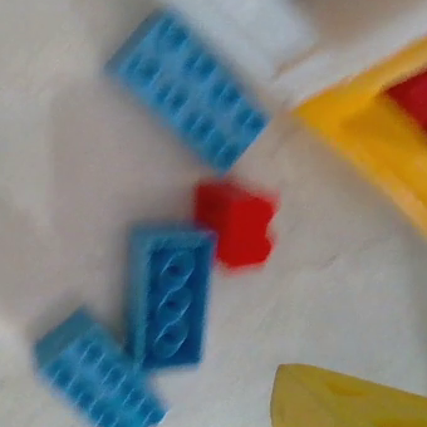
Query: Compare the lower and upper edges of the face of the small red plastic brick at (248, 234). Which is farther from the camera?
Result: the lower edge
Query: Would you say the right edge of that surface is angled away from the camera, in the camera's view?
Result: yes
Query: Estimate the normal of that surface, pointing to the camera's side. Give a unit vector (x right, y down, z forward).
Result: x=0.51, y=0.26, z=-0.82
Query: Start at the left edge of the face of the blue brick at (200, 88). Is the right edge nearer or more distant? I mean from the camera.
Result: more distant
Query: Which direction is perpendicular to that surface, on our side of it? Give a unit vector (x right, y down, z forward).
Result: x=0.43, y=0.33, z=-0.84
